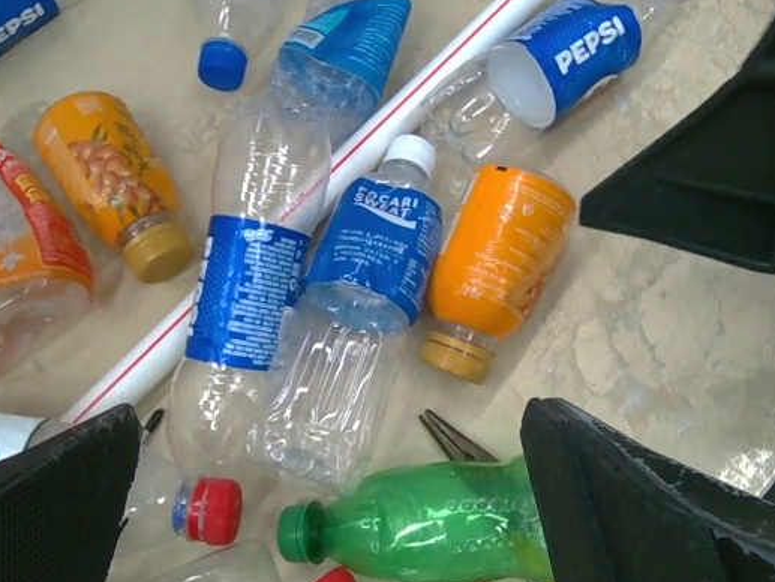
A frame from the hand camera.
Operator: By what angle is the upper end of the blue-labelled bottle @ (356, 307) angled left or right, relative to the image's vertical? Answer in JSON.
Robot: {"direction": "right", "degrees": 19}
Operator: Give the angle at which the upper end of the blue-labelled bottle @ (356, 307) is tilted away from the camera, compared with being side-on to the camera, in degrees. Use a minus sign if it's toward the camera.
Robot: 18
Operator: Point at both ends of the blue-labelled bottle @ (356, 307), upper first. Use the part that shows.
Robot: (414, 135) and (298, 480)
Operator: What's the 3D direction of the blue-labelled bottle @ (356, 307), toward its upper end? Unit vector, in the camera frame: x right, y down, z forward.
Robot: x=0.29, y=-0.90, z=0.33
